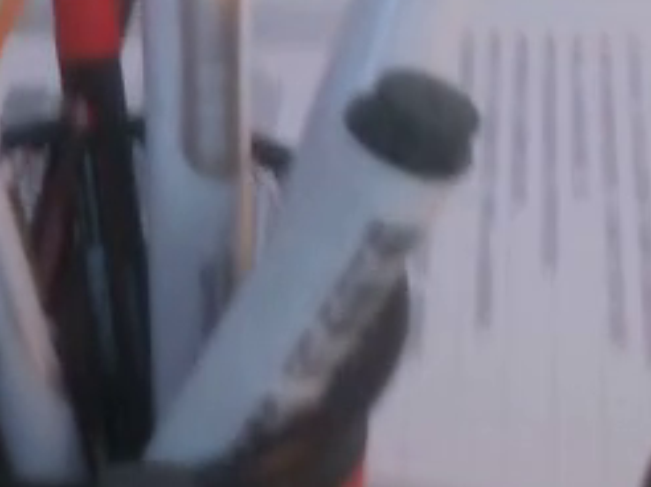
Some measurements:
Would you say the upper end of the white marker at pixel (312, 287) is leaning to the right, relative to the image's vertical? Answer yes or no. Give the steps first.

Ends: upper (446, 84); lower (186, 479)
Result: Yes

